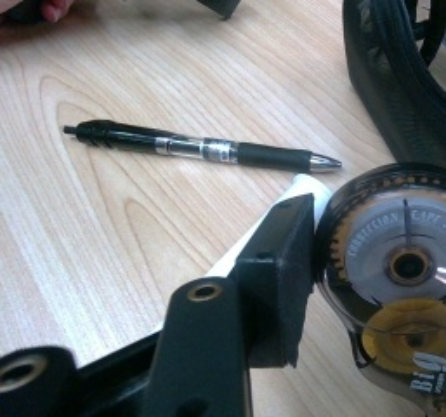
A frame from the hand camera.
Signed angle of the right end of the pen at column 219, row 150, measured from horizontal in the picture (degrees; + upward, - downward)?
-8
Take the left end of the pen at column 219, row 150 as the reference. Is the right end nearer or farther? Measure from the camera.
Nearer.
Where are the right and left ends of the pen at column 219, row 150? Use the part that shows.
column 340, row 167 and column 63, row 129
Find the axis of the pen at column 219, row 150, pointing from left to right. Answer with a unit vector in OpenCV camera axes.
(0.92, 0.14, -0.36)
